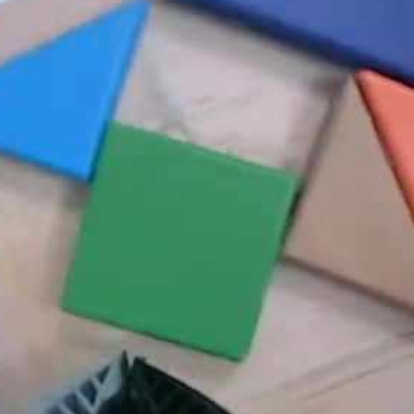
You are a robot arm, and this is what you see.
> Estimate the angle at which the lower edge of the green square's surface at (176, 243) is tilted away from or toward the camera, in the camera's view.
away from the camera by 4 degrees
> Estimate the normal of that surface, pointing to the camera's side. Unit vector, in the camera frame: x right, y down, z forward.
[0.04, 0.02, -1.00]
